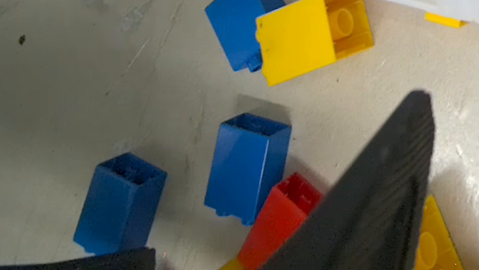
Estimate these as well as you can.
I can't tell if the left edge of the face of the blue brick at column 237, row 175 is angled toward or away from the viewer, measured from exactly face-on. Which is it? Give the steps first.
Normal (right, down, forward): (-0.69, 0.25, -0.68)
Result: Away.
